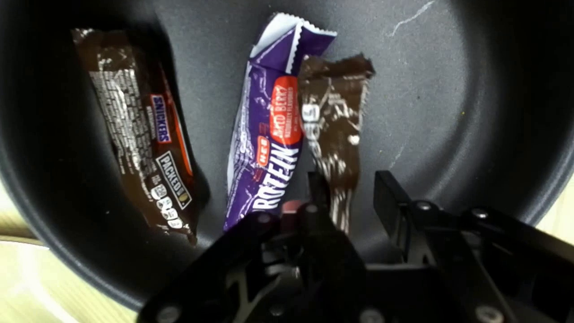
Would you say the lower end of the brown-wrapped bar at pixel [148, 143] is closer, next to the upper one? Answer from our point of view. Nope
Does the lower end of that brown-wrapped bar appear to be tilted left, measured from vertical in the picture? Nope
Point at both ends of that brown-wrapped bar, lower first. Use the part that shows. [180, 249] and [112, 24]
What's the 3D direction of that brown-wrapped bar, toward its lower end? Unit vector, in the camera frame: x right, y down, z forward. [0.08, 0.89, 0.45]
